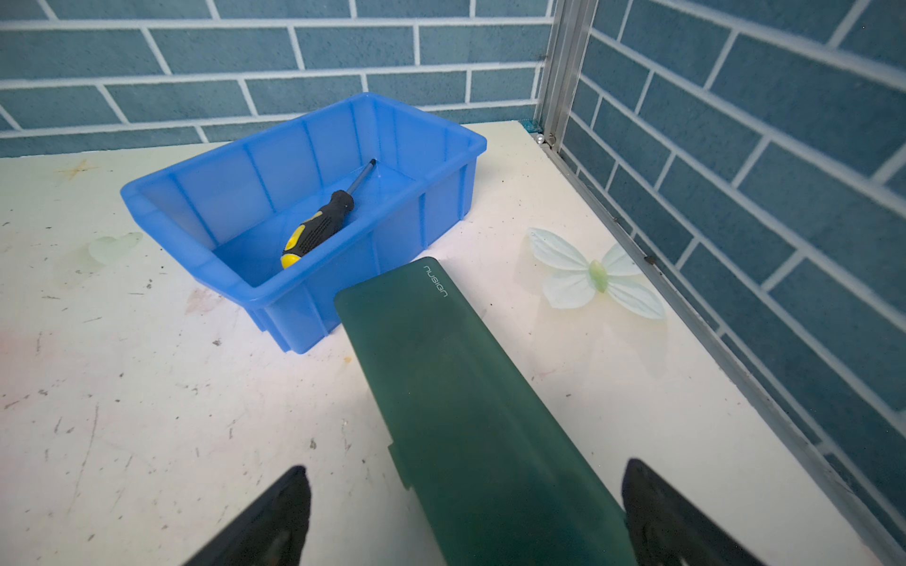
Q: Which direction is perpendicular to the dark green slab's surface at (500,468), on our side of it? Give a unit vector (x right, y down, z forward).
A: (0.06, -0.68, -0.73)
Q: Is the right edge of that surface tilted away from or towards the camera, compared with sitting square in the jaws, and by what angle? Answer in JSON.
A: {"direction": "away", "degrees": 4}
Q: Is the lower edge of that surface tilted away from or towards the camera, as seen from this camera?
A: Towards
